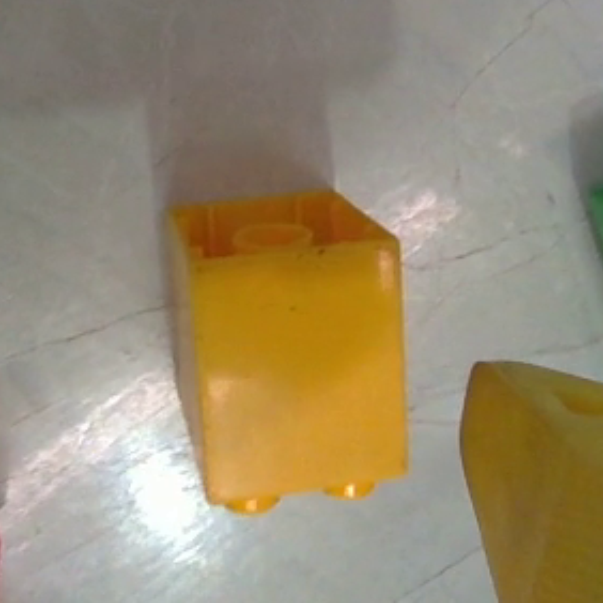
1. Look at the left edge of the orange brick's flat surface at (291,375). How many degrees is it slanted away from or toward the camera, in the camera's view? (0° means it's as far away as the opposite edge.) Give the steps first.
Normal (right, down, forward): (0.27, 0.35, -0.90)
Result: toward by 16°
